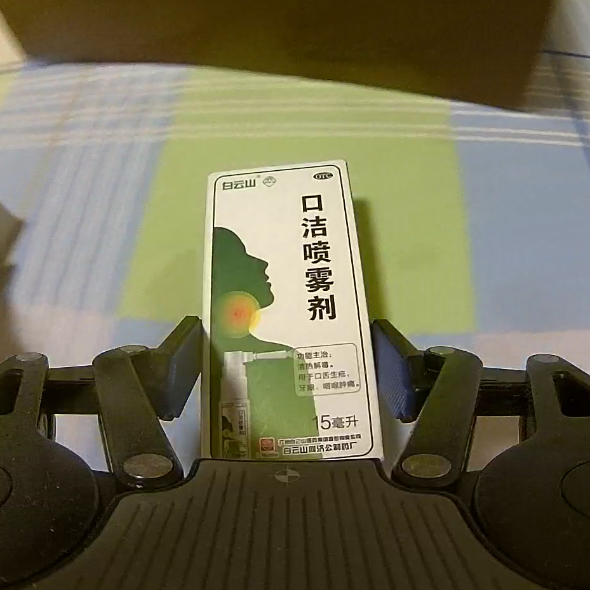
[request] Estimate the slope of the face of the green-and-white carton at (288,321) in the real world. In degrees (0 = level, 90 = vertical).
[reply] 1 degree
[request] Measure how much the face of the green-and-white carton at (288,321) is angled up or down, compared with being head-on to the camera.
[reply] up by 17 degrees
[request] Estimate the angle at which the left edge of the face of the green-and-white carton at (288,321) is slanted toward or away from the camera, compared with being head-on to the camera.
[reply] away from the camera by 6 degrees
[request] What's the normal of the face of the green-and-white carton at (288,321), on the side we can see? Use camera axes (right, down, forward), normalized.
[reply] x=-0.09, y=-0.35, z=-0.93
